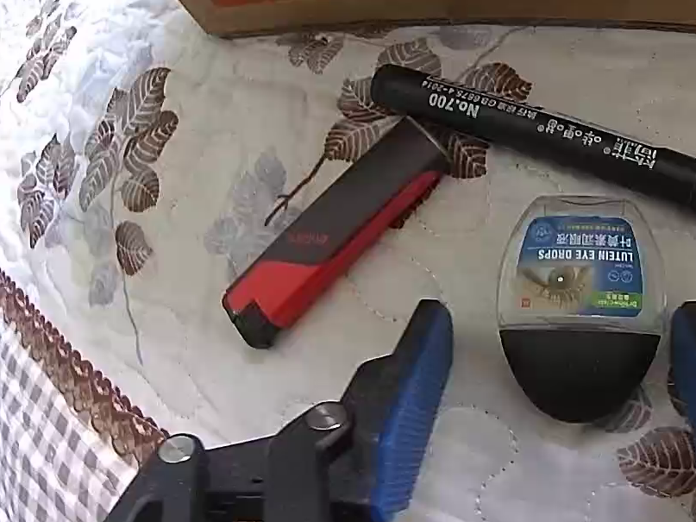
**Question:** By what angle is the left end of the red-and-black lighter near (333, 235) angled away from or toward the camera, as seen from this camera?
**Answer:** Away by 6°.

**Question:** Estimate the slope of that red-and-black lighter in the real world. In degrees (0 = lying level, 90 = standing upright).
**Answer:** 1°.

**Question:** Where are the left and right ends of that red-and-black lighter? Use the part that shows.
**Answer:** (237, 333) and (434, 140)

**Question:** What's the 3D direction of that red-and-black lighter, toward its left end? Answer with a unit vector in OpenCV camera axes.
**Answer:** x=-0.72, y=0.69, z=0.12

